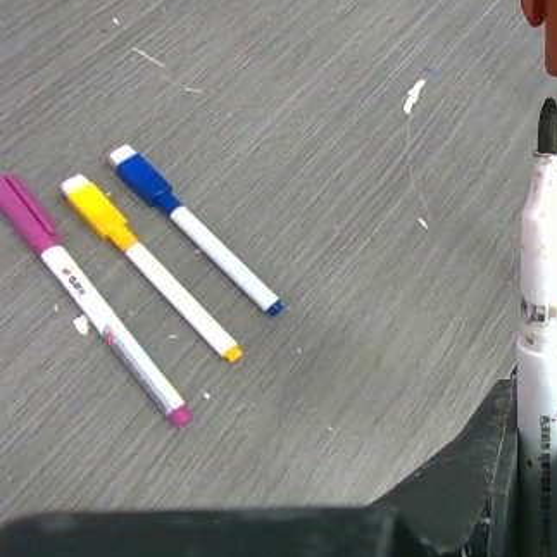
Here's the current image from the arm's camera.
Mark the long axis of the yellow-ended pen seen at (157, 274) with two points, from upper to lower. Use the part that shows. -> (68, 179) and (237, 359)
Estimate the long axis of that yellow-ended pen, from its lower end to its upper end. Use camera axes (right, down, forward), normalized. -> (-0.64, -0.75, 0.14)
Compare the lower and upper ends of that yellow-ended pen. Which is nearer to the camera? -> lower
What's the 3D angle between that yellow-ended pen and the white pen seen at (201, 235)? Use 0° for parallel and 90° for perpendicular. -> 3°
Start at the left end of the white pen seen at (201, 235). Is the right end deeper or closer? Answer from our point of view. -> closer
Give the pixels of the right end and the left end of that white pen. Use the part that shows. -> (278, 312) and (114, 150)
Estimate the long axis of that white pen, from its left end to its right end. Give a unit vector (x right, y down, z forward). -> (0.68, 0.72, -0.13)
